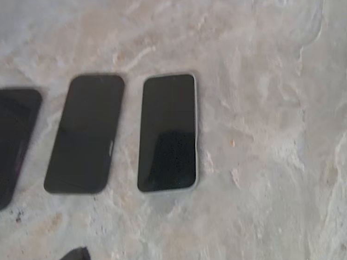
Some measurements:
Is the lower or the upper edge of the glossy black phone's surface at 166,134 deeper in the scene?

Upper.

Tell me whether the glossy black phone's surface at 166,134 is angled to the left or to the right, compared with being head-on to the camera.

Left.

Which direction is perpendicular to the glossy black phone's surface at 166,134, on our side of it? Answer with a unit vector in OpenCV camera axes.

(-0.25, -0.32, -0.91)

